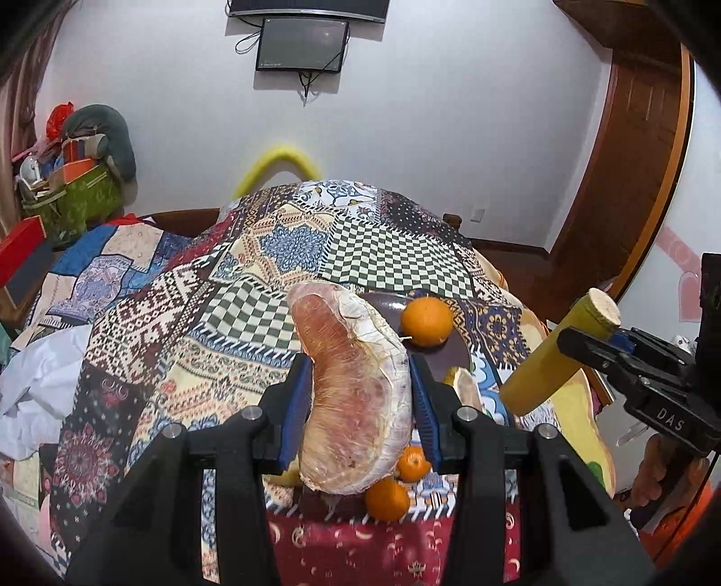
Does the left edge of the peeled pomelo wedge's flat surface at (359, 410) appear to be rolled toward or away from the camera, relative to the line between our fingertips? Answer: away
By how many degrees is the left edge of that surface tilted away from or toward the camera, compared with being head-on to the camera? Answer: 22 degrees away
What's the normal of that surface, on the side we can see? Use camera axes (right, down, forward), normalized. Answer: [-0.38, -0.40, -0.83]
